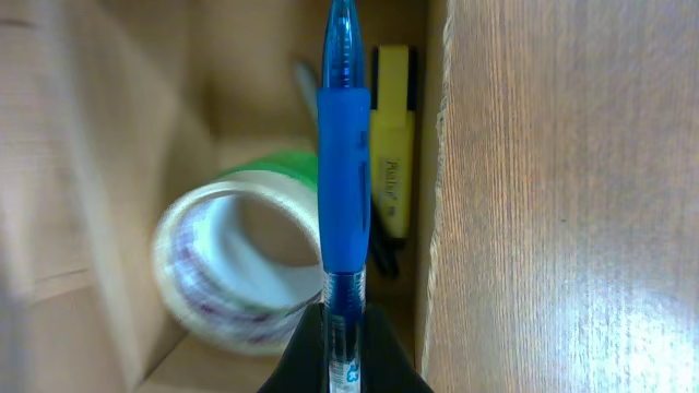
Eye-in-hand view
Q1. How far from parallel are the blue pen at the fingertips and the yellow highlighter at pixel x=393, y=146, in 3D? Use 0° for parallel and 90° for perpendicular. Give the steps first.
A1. Ends: lower x=341, y=392; upper x=347, y=0
Axis, upper to lower (right, down, forward): x=-0.02, y=0.97, z=0.25
Other ends: upper x=393, y=45; lower x=392, y=239
Other axis, lower to upper: x=-0.03, y=-0.96, z=-0.27
Result: 3 deg

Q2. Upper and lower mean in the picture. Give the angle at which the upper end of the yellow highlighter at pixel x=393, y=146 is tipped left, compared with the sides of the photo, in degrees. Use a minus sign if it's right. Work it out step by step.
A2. Ends: upper x=393, y=45; lower x=392, y=239
Result: 0

